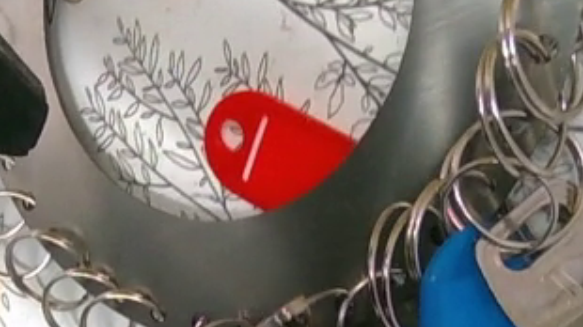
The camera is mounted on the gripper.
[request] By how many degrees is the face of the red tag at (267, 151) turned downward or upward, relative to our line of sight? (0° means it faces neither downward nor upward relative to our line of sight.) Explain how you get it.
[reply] Normal (right, down, forward): (-0.42, 0.02, -0.91)
Result: 1° down
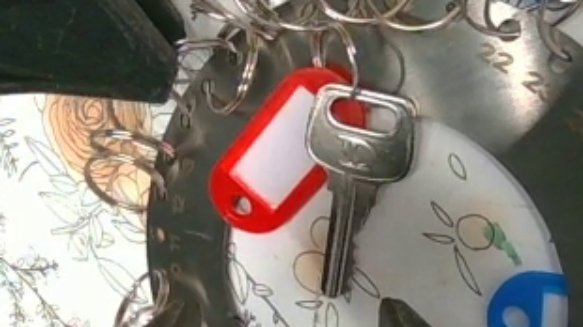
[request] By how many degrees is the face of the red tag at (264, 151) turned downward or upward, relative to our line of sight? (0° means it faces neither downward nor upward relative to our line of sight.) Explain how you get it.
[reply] Normal (right, down, forward): (-0.19, 0.37, -0.91)
Result: 21° down
